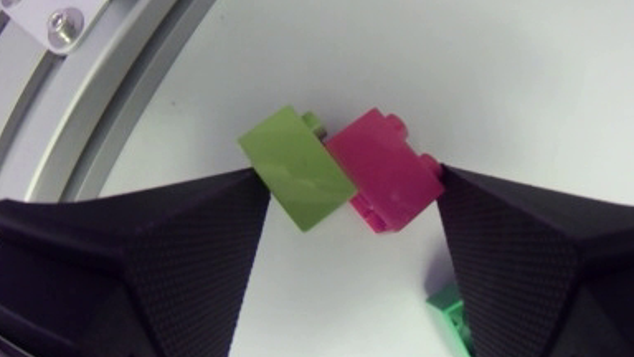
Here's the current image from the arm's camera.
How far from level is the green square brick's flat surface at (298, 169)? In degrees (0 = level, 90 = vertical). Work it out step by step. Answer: Normal (right, down, forward): (-0.05, -0.06, -1.00)
Up: (0.02, -0.11, -0.99)
Result: 5 degrees.
